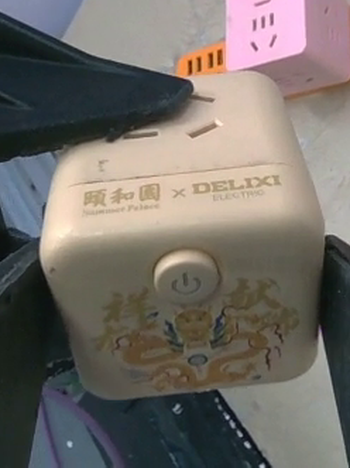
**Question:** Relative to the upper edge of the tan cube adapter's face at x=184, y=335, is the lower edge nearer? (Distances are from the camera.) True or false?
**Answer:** false

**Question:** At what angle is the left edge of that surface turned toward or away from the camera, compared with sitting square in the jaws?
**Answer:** 2° toward the camera

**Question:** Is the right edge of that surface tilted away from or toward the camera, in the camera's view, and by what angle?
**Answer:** 3° away from the camera

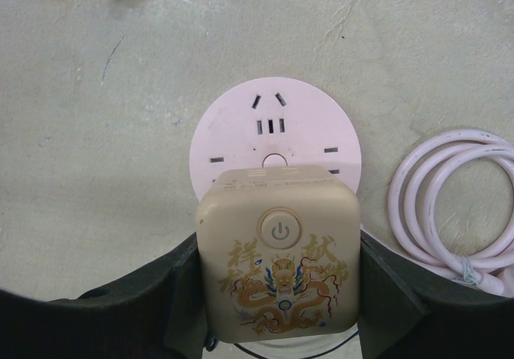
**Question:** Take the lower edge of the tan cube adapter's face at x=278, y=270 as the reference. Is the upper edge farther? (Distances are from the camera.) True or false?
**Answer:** false

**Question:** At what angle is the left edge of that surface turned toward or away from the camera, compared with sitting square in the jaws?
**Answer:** 2° toward the camera

